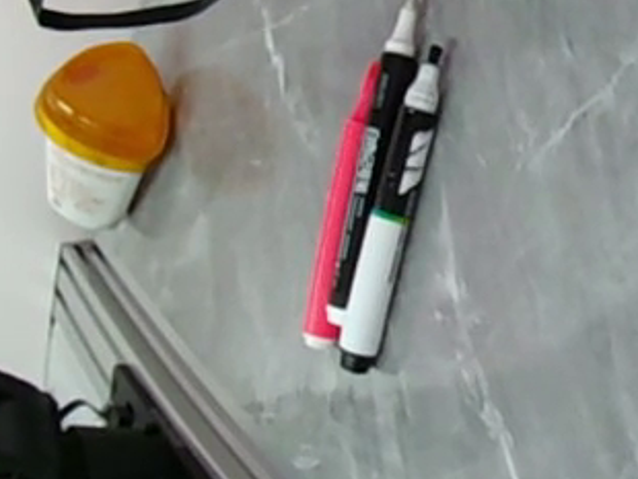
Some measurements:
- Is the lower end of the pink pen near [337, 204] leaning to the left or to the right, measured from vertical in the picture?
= To the left.
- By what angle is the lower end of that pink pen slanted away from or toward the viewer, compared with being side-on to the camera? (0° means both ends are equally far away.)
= Away from the viewer by 2 deg.
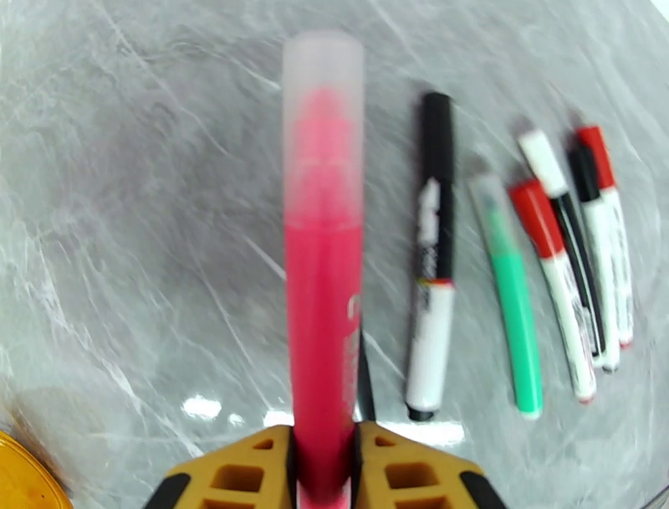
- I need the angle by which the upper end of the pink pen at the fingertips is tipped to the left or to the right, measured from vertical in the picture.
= 0 deg.
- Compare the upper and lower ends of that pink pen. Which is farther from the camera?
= The lower end.
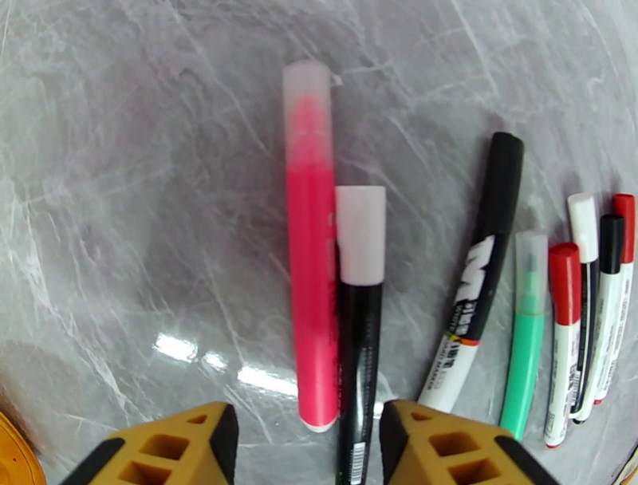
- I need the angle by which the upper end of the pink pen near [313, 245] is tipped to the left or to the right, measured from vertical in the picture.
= To the left by 2 deg.
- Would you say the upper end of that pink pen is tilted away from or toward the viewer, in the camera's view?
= Toward the viewer.
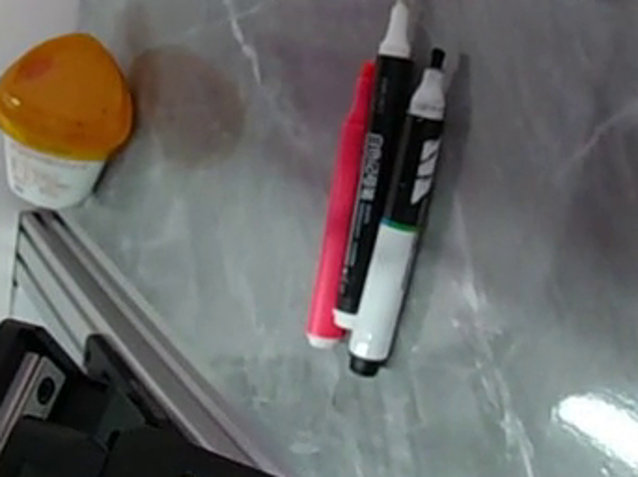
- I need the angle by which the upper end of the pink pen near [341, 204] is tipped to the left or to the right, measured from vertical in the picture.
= To the right by 11 deg.
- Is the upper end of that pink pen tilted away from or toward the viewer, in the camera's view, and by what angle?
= Toward the viewer by 8 deg.
